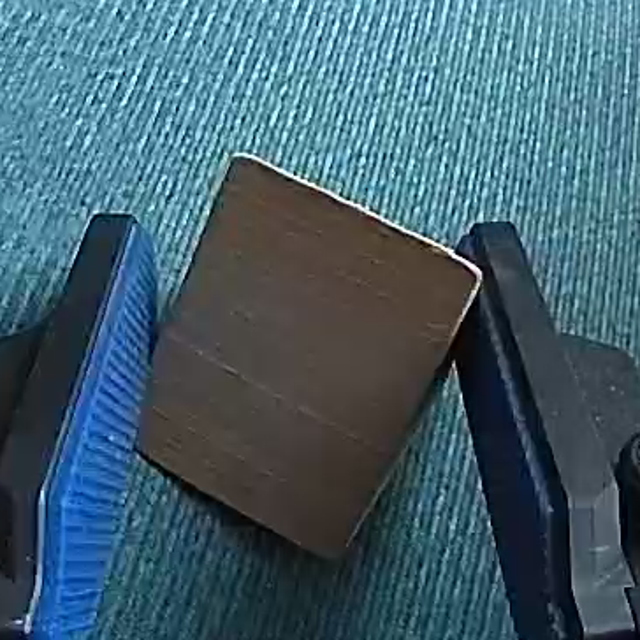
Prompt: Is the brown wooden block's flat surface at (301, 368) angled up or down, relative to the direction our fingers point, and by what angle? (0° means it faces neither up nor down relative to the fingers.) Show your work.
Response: Normal (right, down, forward): (-0.27, 0.28, -0.92)
Fingers: (-0.03, -0.56, 0.83)
Result: 17 degrees up.

